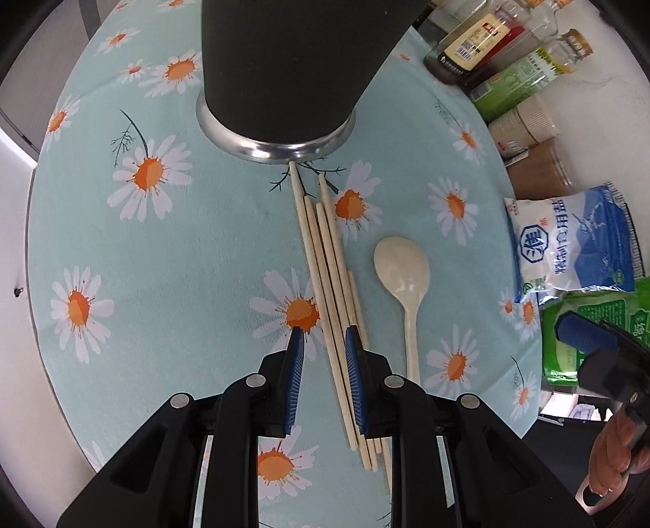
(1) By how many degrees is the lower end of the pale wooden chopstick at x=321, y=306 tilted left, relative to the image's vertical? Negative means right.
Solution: -12
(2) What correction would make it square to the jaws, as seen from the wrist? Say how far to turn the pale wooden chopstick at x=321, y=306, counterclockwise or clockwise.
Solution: Turn it clockwise by 13°
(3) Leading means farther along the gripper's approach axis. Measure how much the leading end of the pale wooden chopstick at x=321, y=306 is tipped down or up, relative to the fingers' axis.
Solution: Up by 72°
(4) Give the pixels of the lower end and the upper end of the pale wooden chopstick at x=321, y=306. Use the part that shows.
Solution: x=354, y=449 and x=291, y=161
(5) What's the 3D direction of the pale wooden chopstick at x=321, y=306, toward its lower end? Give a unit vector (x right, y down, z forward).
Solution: (0.21, 0.97, -0.08)
